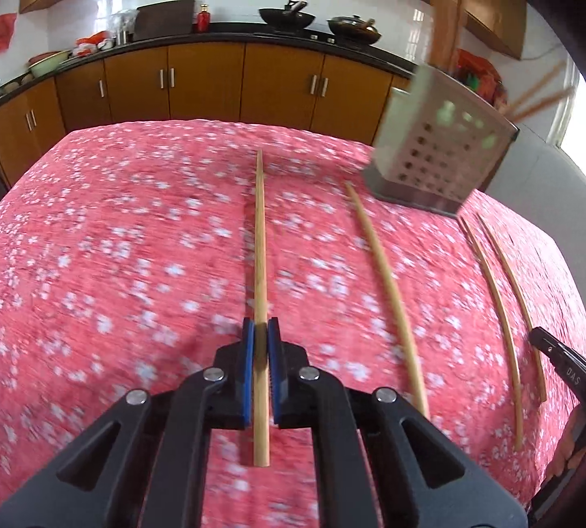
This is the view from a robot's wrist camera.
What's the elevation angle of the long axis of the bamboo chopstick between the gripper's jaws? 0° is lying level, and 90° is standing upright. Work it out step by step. Ends: lower (x=261, y=466); upper (x=259, y=150)
Axis, upper to lower (right, down, forward): (0.09, 0.79, -0.61)
Up: (0.21, -0.60, -0.77)
Result: 1°
